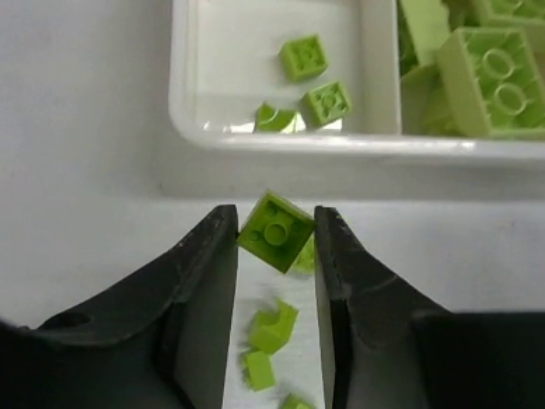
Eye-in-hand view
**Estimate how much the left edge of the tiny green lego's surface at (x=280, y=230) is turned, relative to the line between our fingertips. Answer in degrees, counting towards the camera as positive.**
-3

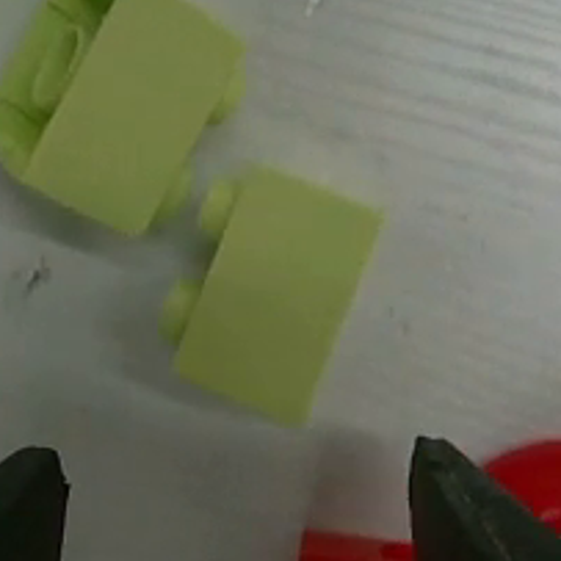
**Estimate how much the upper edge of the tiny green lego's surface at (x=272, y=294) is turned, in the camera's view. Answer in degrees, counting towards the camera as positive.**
5

